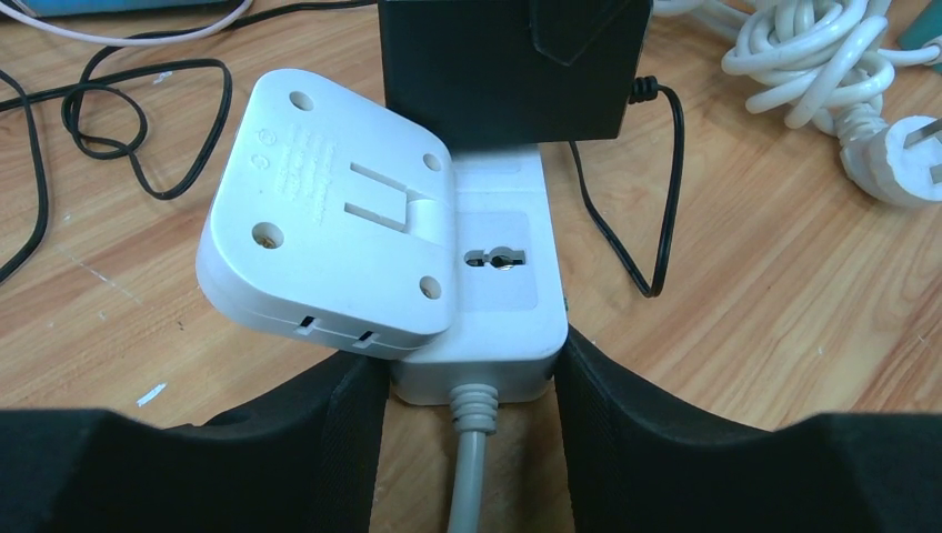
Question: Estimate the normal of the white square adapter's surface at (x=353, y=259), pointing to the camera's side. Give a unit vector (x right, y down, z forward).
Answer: (0.59, -0.48, -0.66)

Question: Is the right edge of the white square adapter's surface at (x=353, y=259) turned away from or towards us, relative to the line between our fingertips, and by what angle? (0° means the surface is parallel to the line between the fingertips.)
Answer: away from us by 36 degrees

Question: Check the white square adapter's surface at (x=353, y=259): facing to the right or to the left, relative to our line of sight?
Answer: to the right

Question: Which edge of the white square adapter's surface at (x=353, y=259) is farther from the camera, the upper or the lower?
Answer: the upper edge

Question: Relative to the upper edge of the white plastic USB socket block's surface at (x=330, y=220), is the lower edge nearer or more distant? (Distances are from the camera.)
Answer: nearer

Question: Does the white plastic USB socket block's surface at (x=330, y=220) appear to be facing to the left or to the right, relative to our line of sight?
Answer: to the right

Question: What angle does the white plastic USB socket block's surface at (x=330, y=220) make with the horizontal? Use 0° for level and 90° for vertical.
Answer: 34 degrees

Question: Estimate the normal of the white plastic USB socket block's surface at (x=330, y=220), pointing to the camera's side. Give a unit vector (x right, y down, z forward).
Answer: (0.58, -0.48, -0.66)

